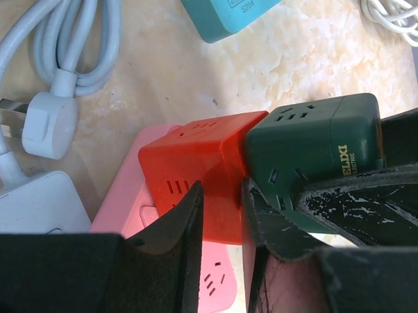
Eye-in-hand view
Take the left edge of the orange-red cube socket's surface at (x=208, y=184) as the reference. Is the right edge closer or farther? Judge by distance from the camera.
closer
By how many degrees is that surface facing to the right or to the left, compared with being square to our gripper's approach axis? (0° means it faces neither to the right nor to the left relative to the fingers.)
32° to the left
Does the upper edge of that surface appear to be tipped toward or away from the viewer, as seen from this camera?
toward the viewer
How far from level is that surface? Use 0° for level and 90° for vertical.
66°
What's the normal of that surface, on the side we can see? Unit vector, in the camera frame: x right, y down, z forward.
[-0.51, 0.32, -0.80]
